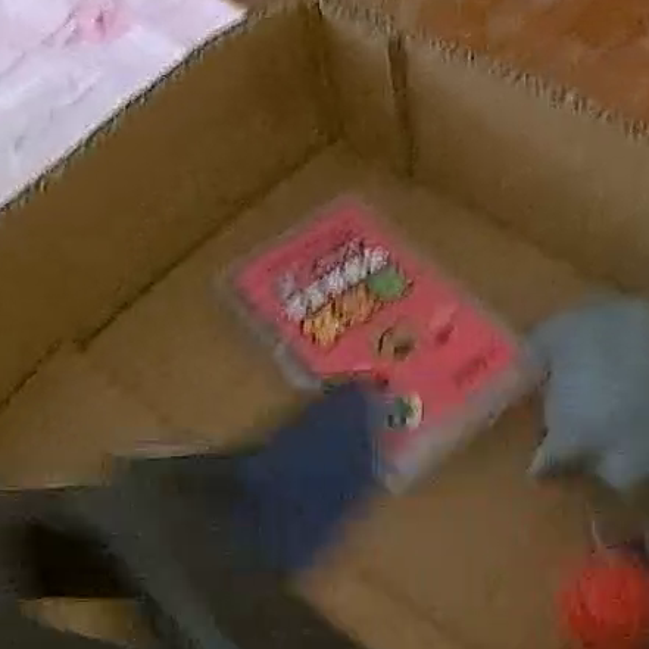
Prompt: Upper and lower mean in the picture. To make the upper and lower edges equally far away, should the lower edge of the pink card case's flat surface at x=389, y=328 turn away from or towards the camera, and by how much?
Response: Turn it 36 degrees away from the camera.

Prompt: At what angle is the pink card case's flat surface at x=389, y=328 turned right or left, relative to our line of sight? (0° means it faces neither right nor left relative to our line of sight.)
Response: 9 degrees left.

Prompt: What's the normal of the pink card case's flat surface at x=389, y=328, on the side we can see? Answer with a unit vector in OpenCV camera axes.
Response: [-0.18, -0.58, -0.79]

